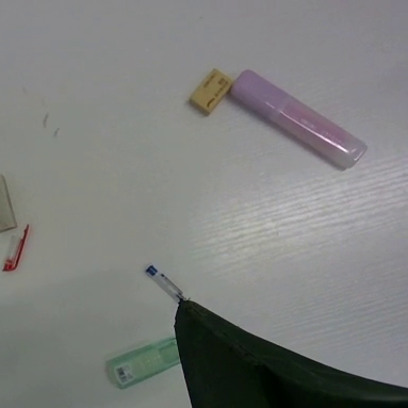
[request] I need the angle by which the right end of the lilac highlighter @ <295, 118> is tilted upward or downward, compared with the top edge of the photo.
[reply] Downward by 32 degrees.
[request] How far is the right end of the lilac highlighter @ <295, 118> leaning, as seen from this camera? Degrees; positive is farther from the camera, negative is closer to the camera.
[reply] 6
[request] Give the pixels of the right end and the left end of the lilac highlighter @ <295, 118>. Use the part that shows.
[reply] <359, 158> and <235, 80>
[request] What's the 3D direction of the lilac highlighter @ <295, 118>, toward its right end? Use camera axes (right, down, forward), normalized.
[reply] [0.82, 0.58, 0.06]
